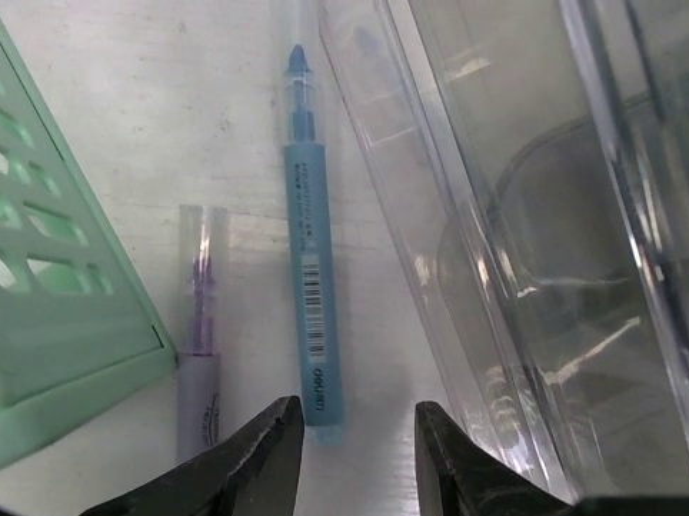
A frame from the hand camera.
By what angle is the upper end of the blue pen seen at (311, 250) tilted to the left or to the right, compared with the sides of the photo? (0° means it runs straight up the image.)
4° left
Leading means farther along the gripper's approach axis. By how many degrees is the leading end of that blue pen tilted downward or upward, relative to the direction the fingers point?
42° up
